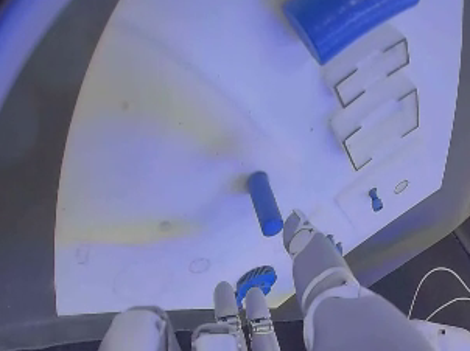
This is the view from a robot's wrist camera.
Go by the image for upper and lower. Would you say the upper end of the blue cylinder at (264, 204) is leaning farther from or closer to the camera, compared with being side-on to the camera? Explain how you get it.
Ends: upper (254, 173); lower (275, 235)
Axis, lower to upper (right, down, forward): (-0.23, -0.65, 0.73)
Result: Farther.
